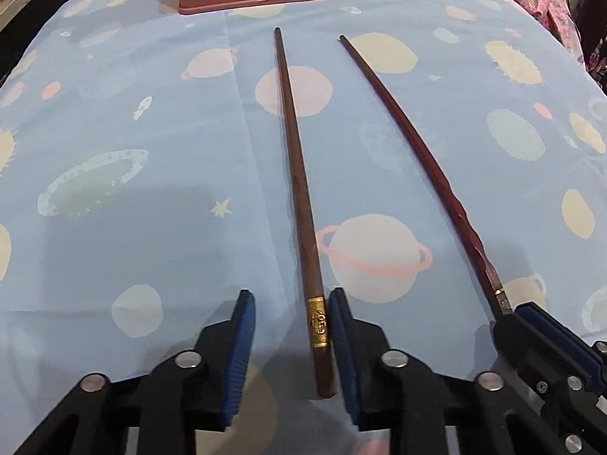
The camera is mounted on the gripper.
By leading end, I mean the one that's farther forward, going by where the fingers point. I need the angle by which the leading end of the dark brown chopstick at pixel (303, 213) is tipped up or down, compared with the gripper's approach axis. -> up by 46°
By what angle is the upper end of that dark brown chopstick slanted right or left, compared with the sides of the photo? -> left by 8°
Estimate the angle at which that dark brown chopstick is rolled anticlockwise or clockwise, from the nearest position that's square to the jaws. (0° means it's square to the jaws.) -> anticlockwise by 8°
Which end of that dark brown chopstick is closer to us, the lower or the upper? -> the lower end
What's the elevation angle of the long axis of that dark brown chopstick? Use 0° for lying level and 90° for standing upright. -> 0°
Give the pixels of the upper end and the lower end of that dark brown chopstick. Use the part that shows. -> (277, 28) and (326, 398)
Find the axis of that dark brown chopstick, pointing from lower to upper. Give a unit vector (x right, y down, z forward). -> (-0.12, -0.89, 0.43)
